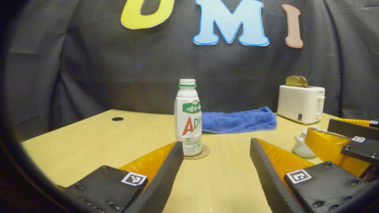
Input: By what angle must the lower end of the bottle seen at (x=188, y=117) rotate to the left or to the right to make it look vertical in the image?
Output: Turn it to the left by 5°.
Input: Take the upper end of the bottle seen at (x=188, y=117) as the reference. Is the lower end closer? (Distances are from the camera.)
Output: No.
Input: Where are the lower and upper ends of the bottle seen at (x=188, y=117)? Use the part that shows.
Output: (x=192, y=155) and (x=186, y=79)
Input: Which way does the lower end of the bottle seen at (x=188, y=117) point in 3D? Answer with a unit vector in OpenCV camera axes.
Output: [0.05, 0.98, 0.17]
